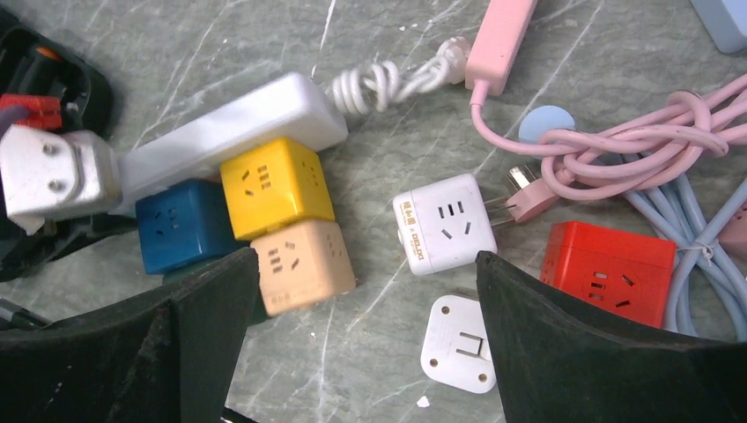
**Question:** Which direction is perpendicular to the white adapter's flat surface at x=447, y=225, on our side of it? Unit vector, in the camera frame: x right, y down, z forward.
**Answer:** [-0.25, -0.08, -0.96]

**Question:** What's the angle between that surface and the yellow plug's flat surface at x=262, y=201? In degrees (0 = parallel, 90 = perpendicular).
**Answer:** 3 deg

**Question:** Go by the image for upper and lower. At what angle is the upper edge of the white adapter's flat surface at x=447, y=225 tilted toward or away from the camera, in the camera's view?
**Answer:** 3 deg away from the camera

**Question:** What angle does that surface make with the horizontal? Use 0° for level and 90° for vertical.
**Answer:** 1 deg

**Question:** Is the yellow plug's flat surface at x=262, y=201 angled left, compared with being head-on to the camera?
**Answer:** Yes

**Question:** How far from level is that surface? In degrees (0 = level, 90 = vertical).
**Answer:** 2 deg

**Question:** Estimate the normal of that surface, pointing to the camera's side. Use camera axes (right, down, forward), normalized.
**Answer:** [-0.29, -0.05, -0.96]

